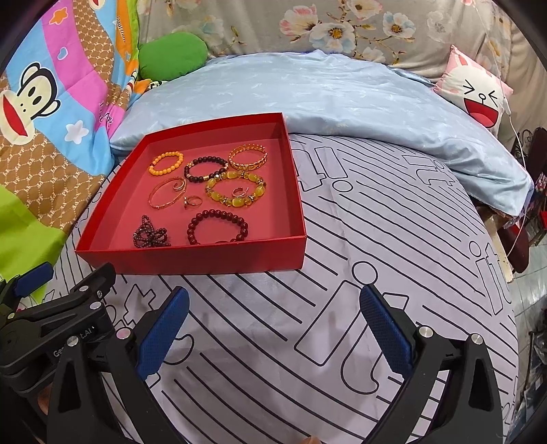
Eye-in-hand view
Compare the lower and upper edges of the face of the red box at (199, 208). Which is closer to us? Lower.
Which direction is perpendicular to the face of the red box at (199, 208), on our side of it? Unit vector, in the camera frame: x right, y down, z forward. x=-0.05, y=-0.63, z=-0.78
